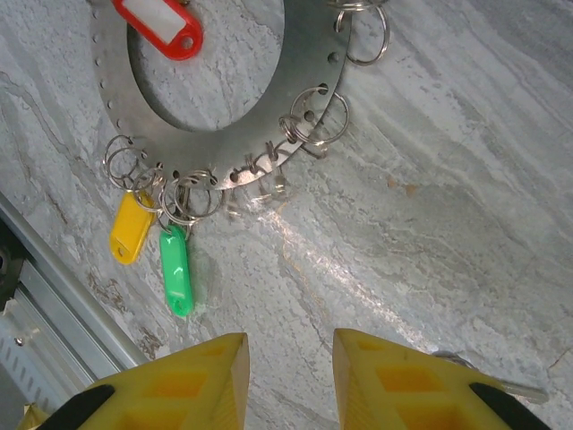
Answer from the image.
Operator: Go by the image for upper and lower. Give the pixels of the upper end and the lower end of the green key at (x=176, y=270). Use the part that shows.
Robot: (x=171, y=224) and (x=182, y=317)
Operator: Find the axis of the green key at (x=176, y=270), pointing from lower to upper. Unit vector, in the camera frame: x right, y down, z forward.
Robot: [-0.08, -0.99, -0.13]
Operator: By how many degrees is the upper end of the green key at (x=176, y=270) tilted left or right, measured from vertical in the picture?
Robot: 7° left
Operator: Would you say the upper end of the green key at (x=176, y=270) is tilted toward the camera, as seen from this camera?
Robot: yep
